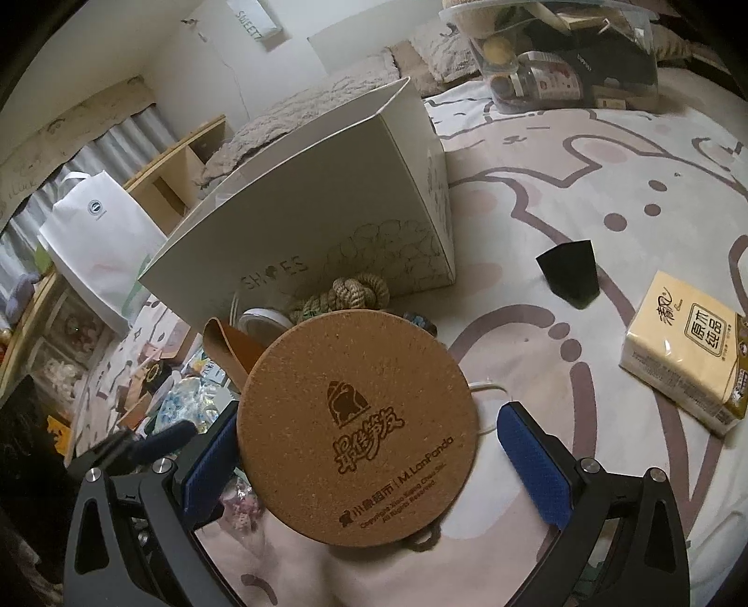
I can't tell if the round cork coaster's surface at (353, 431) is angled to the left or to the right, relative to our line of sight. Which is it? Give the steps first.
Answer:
Normal (right, down, forward): [0.25, -0.31, -0.92]
Result: to the right
